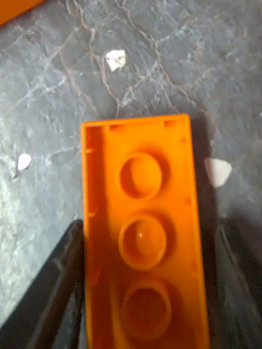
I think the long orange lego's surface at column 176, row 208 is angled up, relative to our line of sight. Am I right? nope
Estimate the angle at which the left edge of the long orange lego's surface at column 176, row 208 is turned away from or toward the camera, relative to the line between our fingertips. 2 degrees away
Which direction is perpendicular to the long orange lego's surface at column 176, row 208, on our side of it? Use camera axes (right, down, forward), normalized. (-0.07, 0.12, -0.99)
